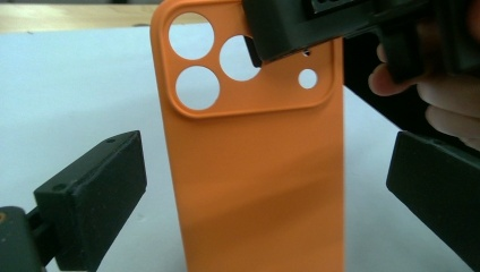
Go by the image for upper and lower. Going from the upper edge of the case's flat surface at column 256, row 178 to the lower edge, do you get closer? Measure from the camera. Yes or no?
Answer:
No.
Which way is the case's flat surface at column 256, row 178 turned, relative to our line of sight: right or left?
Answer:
Right.
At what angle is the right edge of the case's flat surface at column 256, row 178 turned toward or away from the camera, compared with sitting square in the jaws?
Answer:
Away from the camera by 7 deg.
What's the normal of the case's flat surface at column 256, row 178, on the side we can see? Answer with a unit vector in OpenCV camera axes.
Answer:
[0.12, 0.17, -0.98]
